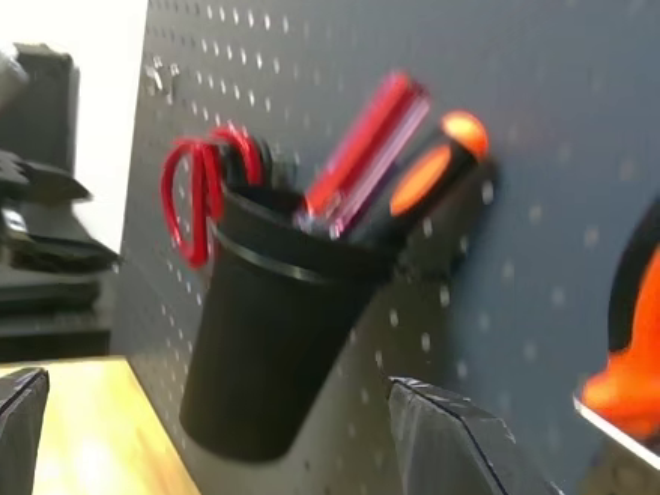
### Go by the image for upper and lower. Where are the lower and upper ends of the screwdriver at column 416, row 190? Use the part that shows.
column 359, row 252 and column 479, row 120

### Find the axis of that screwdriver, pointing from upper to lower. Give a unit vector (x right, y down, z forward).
x=-0.65, y=0.75, z=0.09

